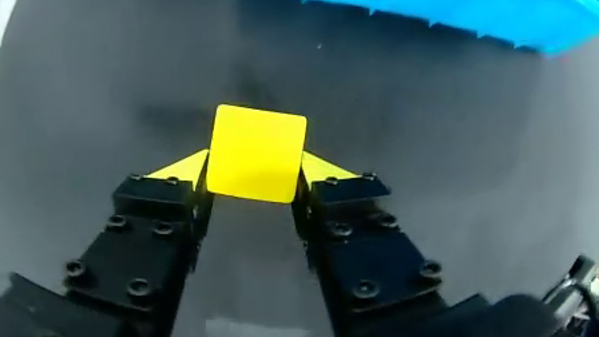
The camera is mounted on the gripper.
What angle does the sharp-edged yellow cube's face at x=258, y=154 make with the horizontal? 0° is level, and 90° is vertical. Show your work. Normal (right, down, forward): [0.13, 0.04, -0.99]
Up: [0.06, 0.15, -0.99]
Result: 8°
